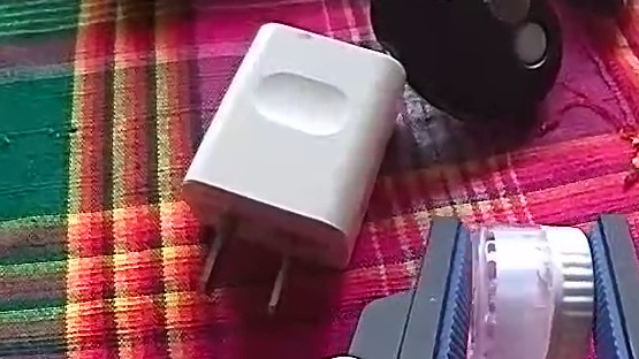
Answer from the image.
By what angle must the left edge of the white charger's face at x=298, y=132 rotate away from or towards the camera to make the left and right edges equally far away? Turn it 2 deg towards the camera.
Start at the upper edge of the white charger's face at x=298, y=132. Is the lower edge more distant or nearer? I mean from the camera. Nearer.
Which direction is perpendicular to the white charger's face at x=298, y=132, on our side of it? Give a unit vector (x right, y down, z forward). (-0.01, -0.47, -0.88)
